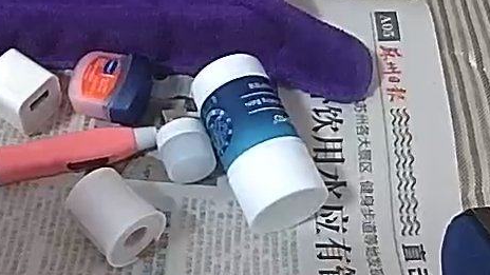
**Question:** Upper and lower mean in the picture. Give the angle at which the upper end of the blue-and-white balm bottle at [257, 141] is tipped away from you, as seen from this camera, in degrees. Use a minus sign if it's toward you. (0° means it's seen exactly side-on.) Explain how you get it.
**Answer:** Ends: upper [219, 58]; lower [293, 225]
Axis, lower to upper (right, down, forward): x=-0.35, y=-0.81, z=0.46
Result: 27

